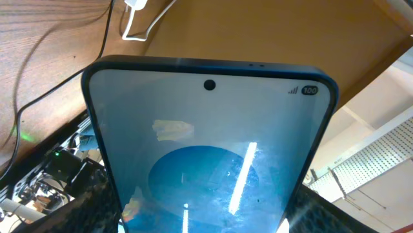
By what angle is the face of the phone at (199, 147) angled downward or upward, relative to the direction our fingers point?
2° downward.

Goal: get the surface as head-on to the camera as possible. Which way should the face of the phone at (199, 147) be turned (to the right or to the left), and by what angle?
Turn it 4° to the right.

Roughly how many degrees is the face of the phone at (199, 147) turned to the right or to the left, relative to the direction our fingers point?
1° to the left.

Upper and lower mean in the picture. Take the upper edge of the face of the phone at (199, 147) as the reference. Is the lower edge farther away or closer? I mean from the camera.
Farther away.

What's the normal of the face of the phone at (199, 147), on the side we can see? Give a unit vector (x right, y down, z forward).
x=-0.02, y=0.46, z=-0.89

